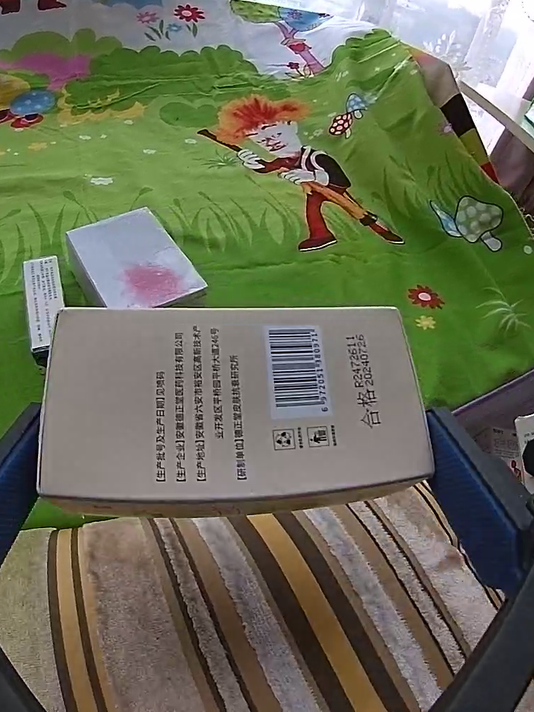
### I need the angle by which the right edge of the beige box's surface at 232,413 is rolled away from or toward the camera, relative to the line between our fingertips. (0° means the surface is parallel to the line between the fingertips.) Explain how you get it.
Normal (right, down, forward): [0.16, -0.42, -0.89]
Line between the fingertips: [1.00, 0.00, 0.08]
Result: 5 degrees away

